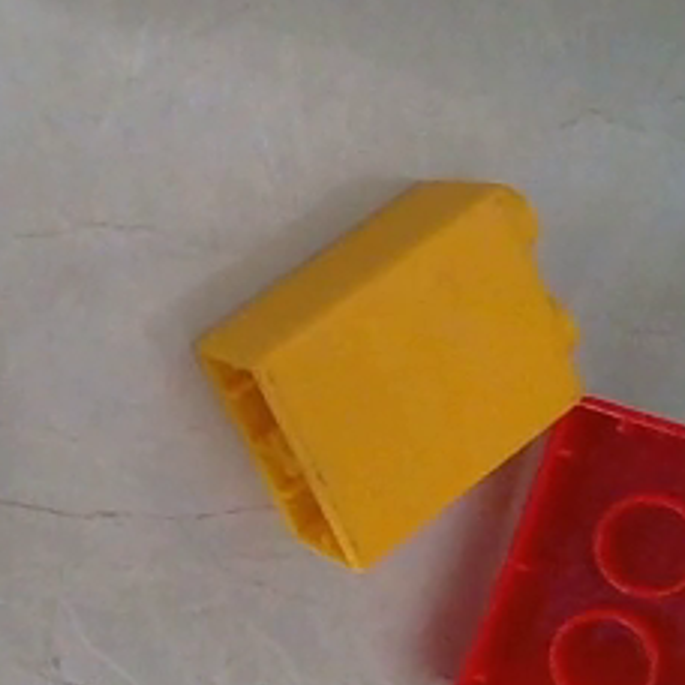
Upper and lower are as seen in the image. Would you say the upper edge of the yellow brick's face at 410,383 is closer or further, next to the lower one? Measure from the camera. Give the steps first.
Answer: Normal (right, down, forward): x=0.54, y=0.14, z=-0.83
Result: Closer.
